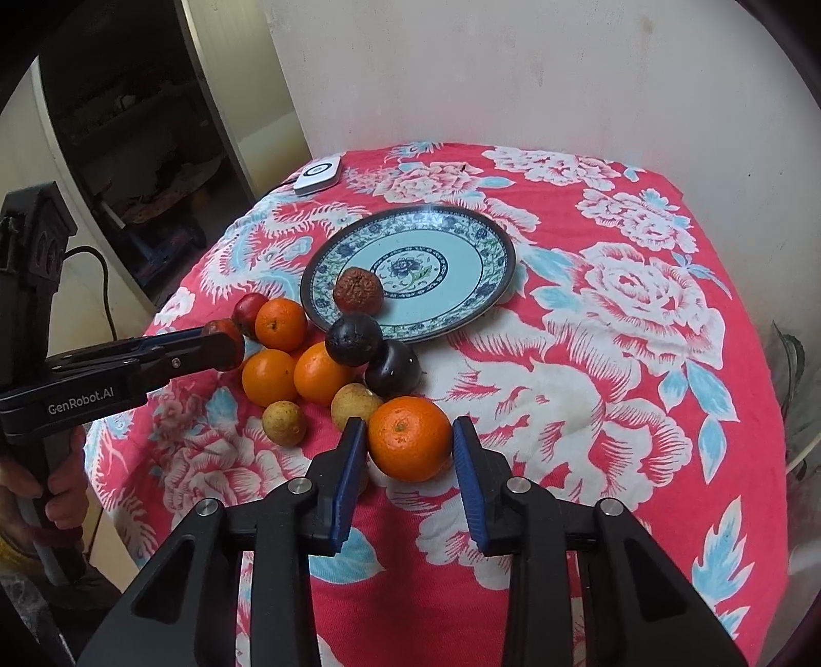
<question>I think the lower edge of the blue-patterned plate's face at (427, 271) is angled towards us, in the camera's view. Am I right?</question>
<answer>Yep</answer>
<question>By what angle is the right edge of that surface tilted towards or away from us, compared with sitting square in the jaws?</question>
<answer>11 degrees towards us</answer>
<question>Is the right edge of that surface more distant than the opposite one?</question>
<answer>Nope</answer>
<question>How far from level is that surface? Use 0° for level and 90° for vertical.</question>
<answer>1 degree</answer>
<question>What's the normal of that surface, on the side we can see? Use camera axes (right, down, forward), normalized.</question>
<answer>[-0.19, -0.62, -0.76]</answer>
